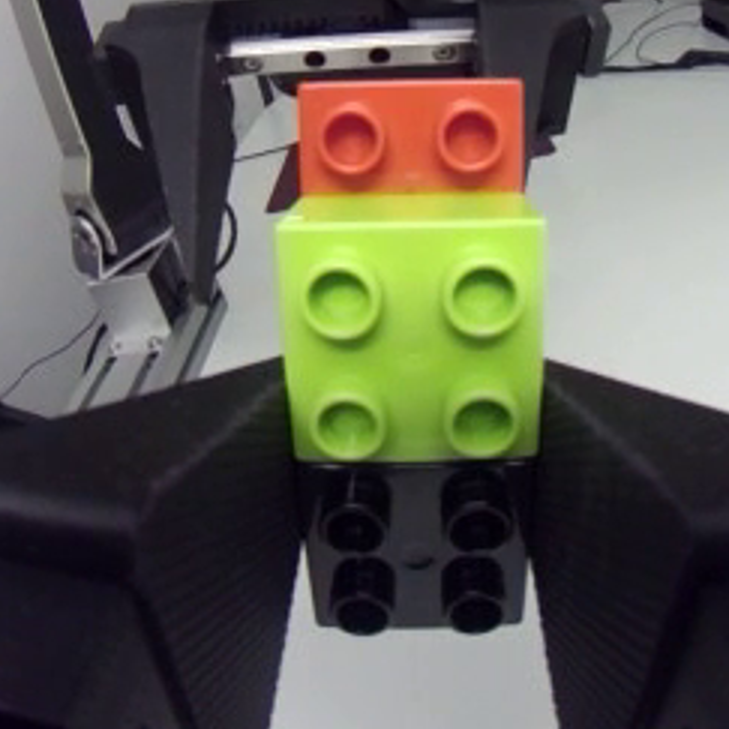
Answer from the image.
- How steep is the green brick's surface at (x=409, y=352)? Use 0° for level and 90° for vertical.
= 78°.
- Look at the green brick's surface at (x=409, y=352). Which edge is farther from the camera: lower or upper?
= Lower.
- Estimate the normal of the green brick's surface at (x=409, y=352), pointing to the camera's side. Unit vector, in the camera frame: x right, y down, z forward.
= x=-0.05, y=0.43, z=-0.90
